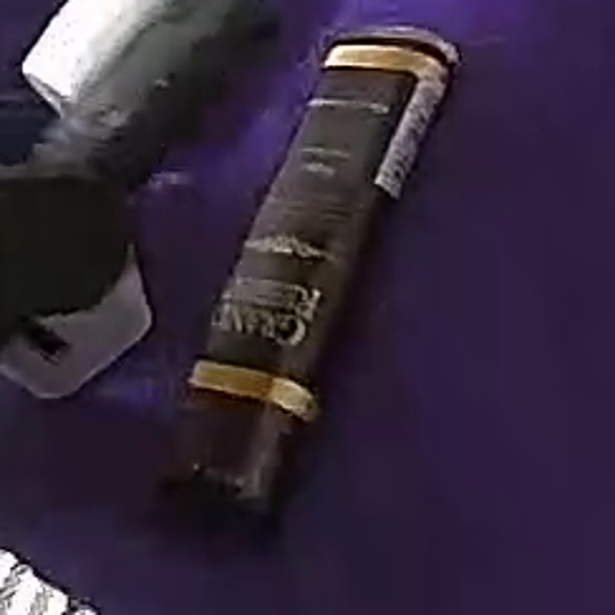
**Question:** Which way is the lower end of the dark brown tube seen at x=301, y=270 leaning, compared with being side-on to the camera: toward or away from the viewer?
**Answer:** Toward

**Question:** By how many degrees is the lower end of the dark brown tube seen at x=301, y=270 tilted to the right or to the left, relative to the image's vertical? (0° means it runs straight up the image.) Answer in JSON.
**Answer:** {"direction": "left", "degrees": 21}

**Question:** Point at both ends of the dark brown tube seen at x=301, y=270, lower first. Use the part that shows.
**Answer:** x=210, y=525 and x=407, y=21

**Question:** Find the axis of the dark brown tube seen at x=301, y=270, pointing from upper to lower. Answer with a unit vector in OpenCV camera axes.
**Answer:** (-0.36, 0.88, -0.32)

